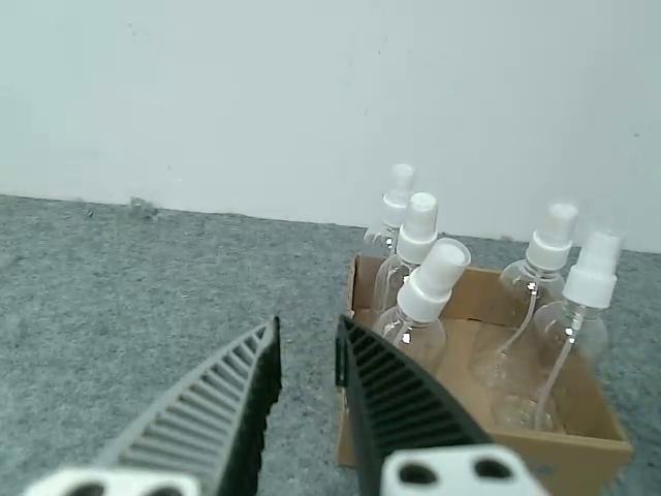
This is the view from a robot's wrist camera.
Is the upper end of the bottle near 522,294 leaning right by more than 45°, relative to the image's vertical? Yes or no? No.
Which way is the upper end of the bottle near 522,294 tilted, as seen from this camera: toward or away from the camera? Toward.
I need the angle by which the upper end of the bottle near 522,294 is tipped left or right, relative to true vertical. Right by 5°.
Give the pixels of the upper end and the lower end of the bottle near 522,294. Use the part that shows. 573,205 and 474,379
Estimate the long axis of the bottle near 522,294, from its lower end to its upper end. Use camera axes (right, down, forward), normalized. [0.09, -0.73, -0.68]
